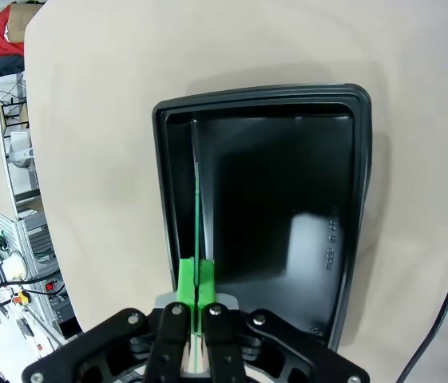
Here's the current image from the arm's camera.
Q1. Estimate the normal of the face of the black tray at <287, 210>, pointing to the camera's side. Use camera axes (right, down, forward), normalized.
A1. (-0.54, 0.24, -0.81)

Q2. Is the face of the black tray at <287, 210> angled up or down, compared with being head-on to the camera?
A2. Down.

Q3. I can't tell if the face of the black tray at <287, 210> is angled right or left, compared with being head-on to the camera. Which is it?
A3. Left.

